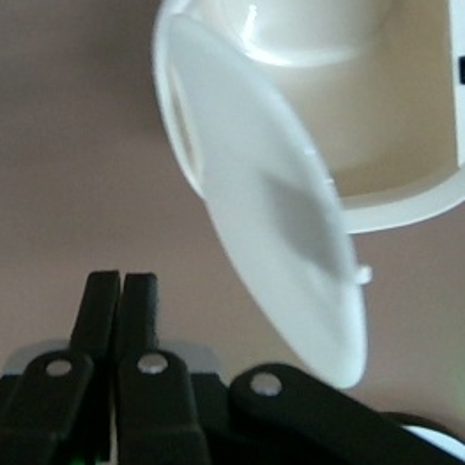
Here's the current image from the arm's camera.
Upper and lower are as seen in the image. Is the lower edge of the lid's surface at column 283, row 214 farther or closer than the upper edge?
Farther.
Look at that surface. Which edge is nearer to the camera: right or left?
Right.
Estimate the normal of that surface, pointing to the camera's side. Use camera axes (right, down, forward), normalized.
x=-0.90, y=0.30, z=-0.31
